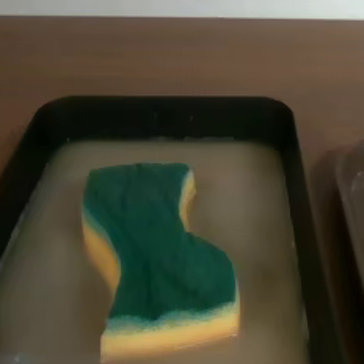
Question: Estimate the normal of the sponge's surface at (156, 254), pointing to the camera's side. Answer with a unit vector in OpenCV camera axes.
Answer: [-0.03, -0.74, -0.67]

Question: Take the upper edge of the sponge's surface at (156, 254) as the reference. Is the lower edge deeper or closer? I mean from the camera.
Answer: Closer

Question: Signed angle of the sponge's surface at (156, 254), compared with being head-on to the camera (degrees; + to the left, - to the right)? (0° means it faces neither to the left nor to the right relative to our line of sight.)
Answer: 5

